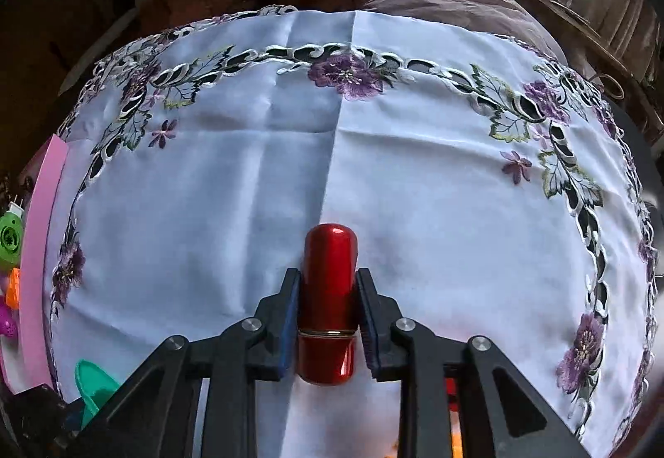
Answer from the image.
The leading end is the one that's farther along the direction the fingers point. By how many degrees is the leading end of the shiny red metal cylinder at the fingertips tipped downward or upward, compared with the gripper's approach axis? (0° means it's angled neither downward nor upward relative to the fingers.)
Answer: upward by 50°
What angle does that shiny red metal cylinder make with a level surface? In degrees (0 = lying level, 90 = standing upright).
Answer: 3°
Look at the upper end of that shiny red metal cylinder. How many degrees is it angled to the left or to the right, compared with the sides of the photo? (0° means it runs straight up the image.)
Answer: to the right by 3°
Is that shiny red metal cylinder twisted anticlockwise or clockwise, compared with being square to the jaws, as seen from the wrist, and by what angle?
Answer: clockwise by 4°
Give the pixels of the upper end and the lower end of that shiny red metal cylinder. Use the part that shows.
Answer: x=331, y=223 and x=322, y=384
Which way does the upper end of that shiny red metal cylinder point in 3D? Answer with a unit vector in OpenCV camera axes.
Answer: (0.05, -0.94, 0.35)
